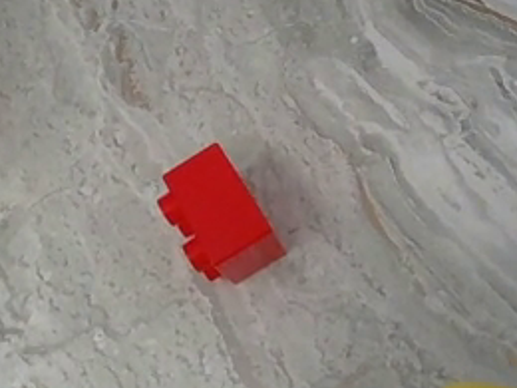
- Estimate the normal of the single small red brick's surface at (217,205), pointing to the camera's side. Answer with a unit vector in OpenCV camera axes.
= (-0.16, -0.24, -0.96)
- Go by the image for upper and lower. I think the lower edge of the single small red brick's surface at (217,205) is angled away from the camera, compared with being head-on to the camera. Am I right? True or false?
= false
